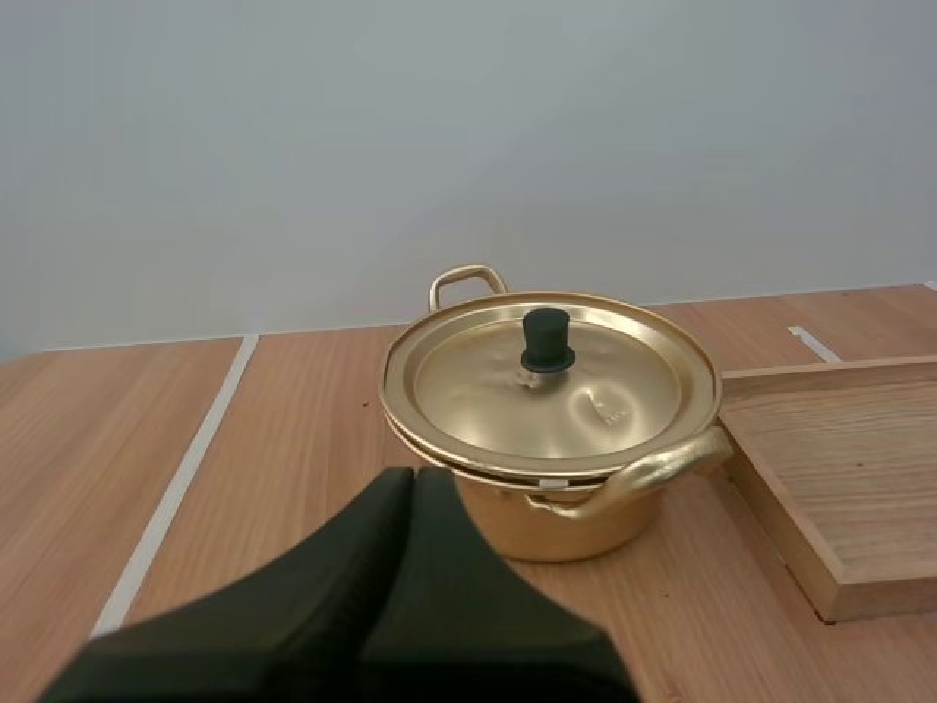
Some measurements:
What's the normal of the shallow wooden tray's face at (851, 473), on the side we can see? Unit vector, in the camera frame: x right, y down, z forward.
[-0.05, -0.86, -0.51]
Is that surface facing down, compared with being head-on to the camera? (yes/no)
no
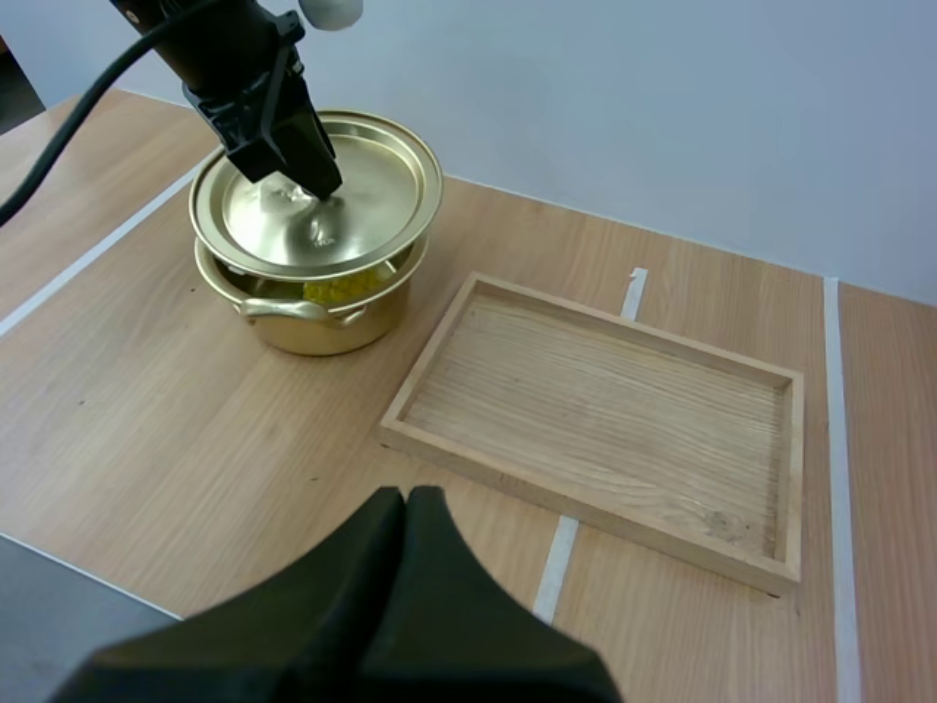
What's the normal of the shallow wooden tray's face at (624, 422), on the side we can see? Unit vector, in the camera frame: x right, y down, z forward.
[0.04, -0.63, -0.77]
